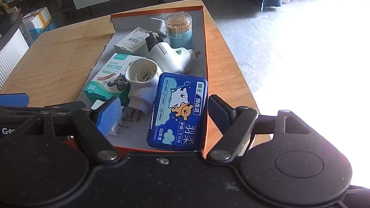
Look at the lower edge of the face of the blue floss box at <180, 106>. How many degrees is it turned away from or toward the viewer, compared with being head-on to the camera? 14° toward
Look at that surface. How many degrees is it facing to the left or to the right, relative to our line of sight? 0°
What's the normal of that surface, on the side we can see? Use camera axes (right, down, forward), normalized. (0.03, -0.25, -0.97)
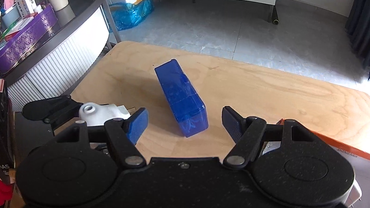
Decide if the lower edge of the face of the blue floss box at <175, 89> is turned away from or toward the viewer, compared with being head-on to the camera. Toward
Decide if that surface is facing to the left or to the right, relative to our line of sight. Left
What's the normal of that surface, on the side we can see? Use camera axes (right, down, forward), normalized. (-0.28, -0.47, -0.84)
